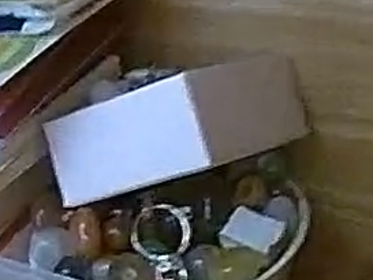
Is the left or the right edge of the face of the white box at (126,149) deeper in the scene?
the left edge

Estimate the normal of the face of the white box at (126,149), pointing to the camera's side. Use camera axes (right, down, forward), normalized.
[-0.56, 0.22, -0.80]

